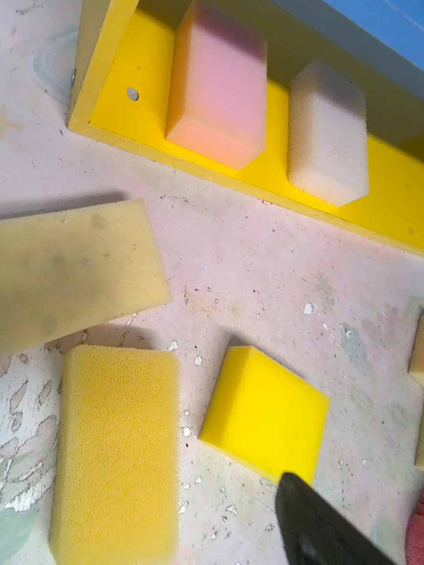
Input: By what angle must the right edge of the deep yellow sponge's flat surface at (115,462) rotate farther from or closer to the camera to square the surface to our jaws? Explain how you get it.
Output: Normal (right, down, forward): x=0.58, y=-0.22, z=-0.78
Line between the fingertips: x=0.96, y=0.00, z=0.27
Result: Turn it 21° closer to the camera.
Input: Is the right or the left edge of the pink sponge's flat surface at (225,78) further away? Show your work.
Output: Normal (right, down, forward): x=0.57, y=-0.20, z=-0.80
Result: Right.
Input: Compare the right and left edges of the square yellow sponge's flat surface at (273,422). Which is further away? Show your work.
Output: Normal (right, down, forward): x=0.60, y=-0.18, z=-0.78
Result: Right.
